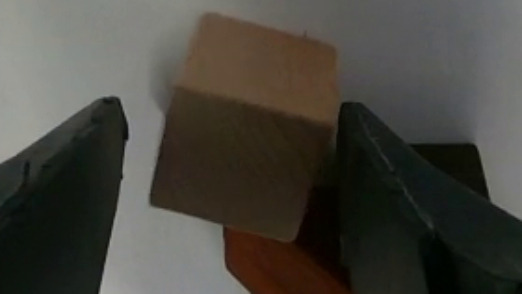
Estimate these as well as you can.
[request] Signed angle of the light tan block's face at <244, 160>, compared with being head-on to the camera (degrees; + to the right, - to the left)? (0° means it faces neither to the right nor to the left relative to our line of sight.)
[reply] -9
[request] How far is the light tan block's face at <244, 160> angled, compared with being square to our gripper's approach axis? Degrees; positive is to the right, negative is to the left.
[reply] -7
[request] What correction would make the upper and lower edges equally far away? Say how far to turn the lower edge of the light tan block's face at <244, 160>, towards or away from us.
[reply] turn it towards us by 34°
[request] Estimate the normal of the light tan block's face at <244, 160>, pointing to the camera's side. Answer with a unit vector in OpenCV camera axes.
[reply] (-0.11, 0.54, -0.84)
